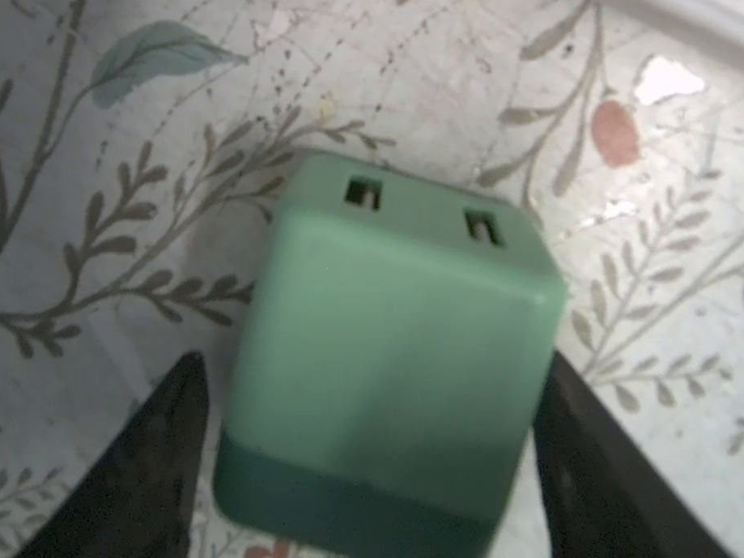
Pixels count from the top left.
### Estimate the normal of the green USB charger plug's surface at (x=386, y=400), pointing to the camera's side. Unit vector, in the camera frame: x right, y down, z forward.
x=-0.04, y=0.45, z=-0.89

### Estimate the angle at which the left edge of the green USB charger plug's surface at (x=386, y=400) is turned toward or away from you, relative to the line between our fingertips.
3° away from me

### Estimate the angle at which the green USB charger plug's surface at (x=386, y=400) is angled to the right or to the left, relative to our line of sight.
1° to the left

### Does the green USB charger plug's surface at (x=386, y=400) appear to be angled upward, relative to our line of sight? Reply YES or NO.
NO

